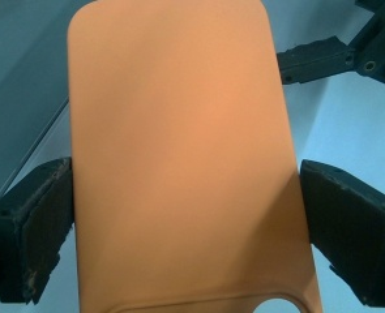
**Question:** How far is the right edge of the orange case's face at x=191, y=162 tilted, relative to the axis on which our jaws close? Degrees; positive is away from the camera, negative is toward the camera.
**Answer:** -1

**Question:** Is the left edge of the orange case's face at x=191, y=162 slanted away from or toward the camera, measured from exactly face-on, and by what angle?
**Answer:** toward by 6 degrees

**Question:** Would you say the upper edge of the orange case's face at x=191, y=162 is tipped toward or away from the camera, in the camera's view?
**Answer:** away

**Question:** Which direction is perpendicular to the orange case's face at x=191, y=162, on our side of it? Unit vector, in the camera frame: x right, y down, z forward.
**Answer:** (0.10, -0.19, -0.98)

